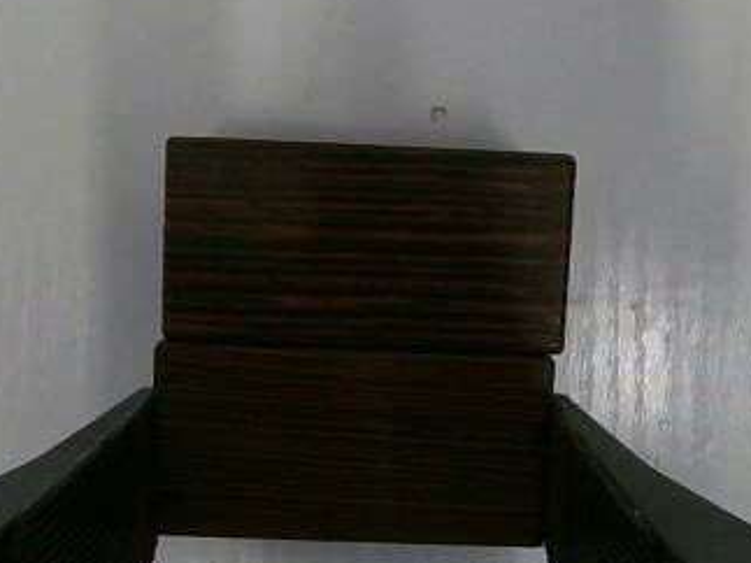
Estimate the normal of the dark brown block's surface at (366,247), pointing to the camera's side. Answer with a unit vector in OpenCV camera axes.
x=0.00, y=0.07, z=-1.00
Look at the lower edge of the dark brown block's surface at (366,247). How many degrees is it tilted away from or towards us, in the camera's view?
away from us by 2°
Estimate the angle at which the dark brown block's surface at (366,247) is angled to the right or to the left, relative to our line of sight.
to the left by 1°
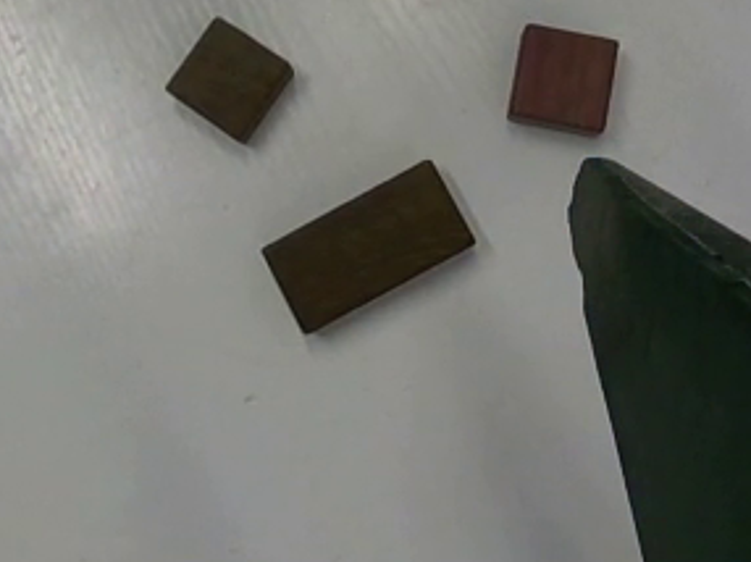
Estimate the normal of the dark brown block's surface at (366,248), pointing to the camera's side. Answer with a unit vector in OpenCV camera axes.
x=-0.06, y=-0.03, z=-1.00
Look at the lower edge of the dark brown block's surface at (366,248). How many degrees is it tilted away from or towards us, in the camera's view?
towards us by 3°
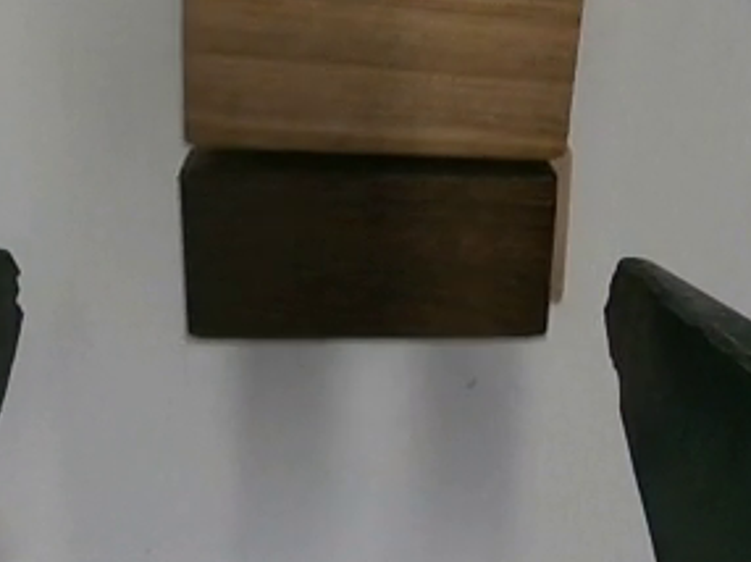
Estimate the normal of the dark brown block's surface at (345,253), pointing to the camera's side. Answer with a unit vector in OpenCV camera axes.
x=0.04, y=0.37, z=-0.93
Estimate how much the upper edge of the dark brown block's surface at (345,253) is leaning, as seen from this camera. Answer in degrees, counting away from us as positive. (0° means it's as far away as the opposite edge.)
-20
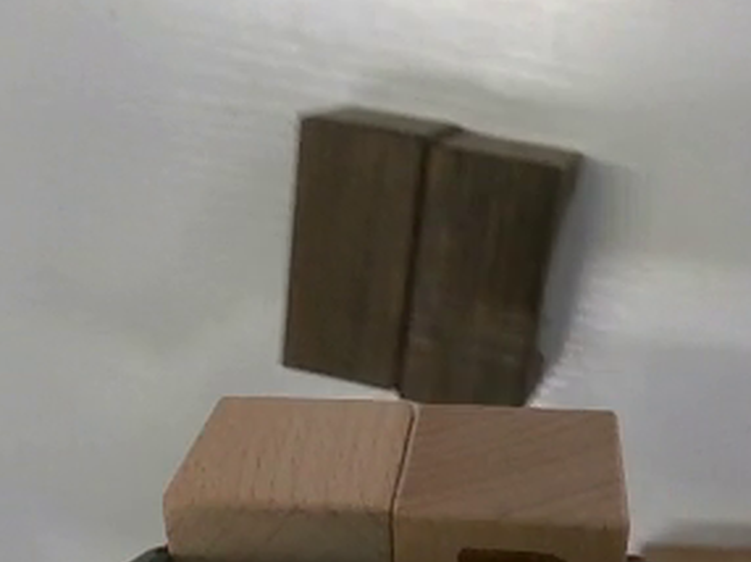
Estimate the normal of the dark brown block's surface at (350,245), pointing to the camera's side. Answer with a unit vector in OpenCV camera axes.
x=-0.36, y=0.22, z=-0.91
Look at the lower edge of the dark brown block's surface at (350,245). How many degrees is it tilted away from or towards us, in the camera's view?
away from us by 12°
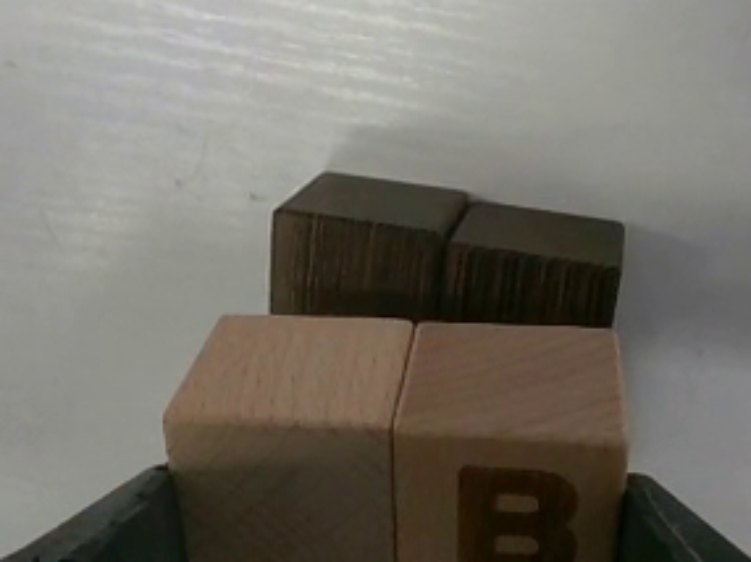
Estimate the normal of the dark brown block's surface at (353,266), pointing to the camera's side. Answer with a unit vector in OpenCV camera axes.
x=-0.24, y=0.29, z=-0.93
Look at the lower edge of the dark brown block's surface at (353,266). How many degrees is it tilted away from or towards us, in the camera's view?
away from us by 17°
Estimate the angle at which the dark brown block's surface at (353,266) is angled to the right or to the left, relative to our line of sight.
to the left by 16°
